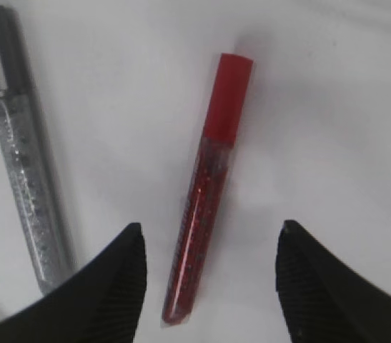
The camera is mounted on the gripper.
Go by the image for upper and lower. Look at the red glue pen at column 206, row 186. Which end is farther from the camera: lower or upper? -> the lower end
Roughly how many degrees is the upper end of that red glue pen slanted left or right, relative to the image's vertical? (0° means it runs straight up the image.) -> right by 14°
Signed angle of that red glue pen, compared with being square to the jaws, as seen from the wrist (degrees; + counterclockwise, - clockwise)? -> -13
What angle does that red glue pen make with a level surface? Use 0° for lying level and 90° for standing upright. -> 1°
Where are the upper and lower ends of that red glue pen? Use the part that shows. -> column 239, row 55 and column 172, row 325
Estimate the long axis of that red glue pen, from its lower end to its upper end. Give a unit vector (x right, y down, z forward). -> x=0.21, y=-0.91, z=-0.36
